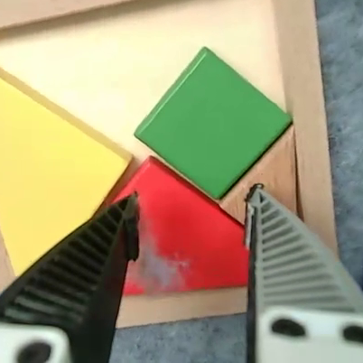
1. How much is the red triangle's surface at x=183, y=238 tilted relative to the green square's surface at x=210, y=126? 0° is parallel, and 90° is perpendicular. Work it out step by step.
Normal (right, down, forward): (0.03, 0.32, -0.95)
Other normal: (0.02, 0.34, -0.94)
Result: 2°
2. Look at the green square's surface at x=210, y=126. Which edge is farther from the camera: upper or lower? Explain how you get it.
Normal (right, down, forward): (0.02, 0.34, -0.94)
Result: lower
